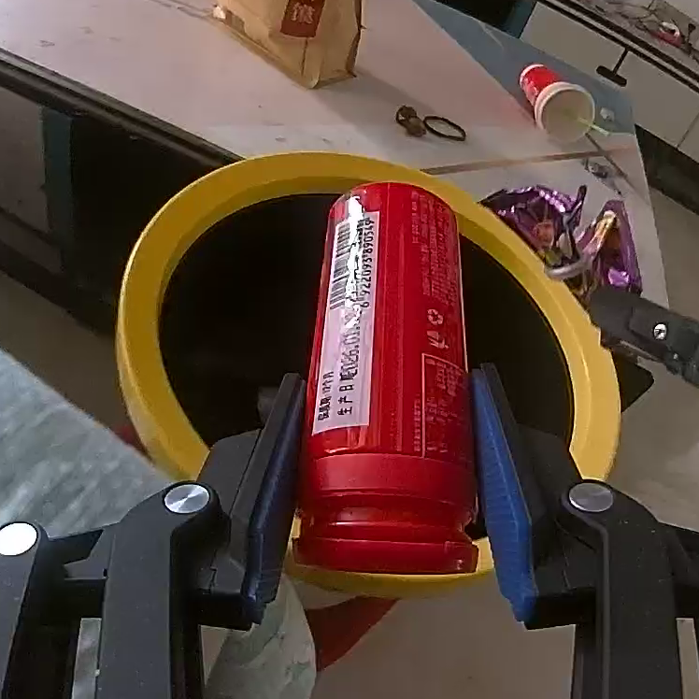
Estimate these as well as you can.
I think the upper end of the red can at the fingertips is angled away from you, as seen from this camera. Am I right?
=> yes
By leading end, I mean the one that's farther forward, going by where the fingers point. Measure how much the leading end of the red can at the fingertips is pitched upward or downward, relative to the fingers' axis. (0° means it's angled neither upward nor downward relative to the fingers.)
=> 32° upward
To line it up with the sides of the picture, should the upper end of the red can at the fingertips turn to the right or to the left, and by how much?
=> turn it 2° to the left
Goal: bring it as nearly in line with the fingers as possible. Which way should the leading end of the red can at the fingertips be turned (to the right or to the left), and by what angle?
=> turn it 2° to the left
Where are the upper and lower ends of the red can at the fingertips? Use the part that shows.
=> column 396, row 183 and column 385, row 573
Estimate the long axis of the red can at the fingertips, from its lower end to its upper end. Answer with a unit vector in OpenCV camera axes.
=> x=0.07, y=-0.83, z=0.55
